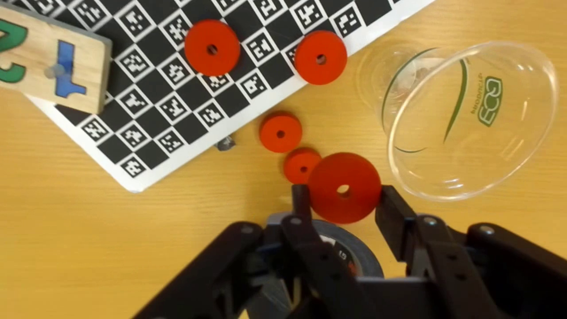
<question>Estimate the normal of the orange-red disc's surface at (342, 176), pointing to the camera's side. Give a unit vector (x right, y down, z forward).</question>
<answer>x=0.07, y=0.04, z=-1.00</answer>
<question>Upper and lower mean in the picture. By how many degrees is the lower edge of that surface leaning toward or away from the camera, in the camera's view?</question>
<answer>5 deg away.</answer>
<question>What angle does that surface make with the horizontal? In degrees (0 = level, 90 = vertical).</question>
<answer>28 deg.</answer>
